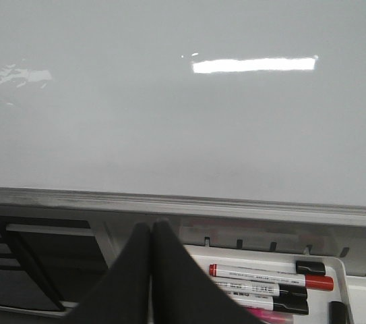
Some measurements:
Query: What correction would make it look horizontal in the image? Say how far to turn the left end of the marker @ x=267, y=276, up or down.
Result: turn it 7° down
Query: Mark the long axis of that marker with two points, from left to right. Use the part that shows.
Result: x=209, y=269 and x=333, y=284
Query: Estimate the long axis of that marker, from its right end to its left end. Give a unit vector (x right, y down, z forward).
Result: x=-0.99, y=-0.05, z=0.13
